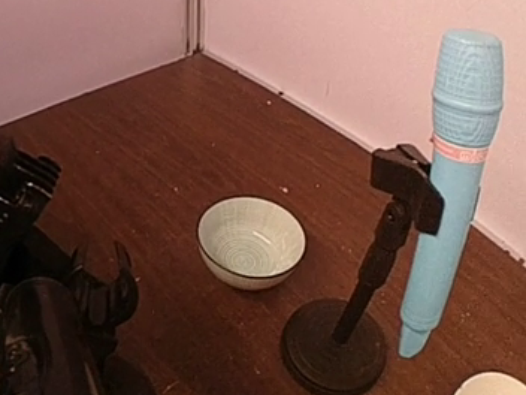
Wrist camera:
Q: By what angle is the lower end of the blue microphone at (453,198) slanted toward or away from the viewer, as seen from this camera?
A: Away by 31 degrees
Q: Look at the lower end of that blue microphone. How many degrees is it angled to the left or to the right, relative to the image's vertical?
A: Left by 11 degrees
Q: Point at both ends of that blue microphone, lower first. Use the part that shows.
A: (409,359) and (473,31)
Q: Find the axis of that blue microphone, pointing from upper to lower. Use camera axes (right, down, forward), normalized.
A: [0.00, 0.86, 0.51]
